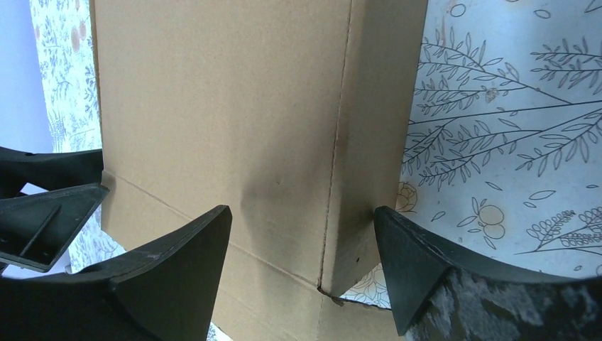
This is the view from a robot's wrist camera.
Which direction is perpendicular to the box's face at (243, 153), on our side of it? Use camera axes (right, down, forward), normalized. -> x=-0.63, y=0.11, z=-0.77
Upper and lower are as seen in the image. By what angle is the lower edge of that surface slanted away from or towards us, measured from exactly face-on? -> Away from us by 6 degrees
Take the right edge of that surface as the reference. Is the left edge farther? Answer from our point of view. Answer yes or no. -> Yes
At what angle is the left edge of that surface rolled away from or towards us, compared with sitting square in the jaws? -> Away from us by 38 degrees
